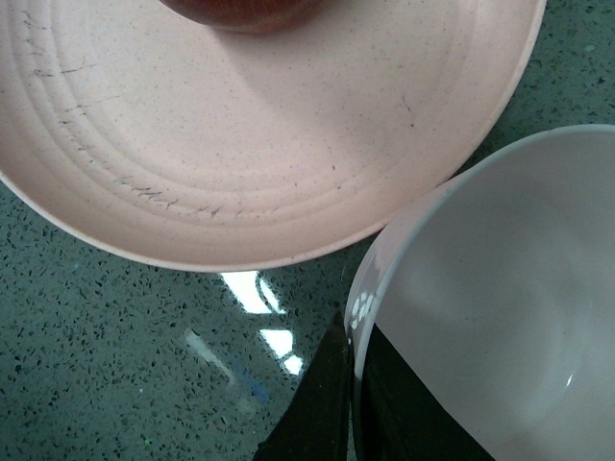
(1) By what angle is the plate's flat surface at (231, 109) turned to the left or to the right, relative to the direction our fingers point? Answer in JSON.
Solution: {"direction": "left", "degrees": 5}
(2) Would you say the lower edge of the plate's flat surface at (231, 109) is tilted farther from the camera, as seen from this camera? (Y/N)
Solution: N
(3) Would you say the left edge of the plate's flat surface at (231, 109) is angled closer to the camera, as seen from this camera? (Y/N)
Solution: N
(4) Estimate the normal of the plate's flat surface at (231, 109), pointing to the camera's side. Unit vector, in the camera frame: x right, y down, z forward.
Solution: x=-0.07, y=-0.08, z=-0.99
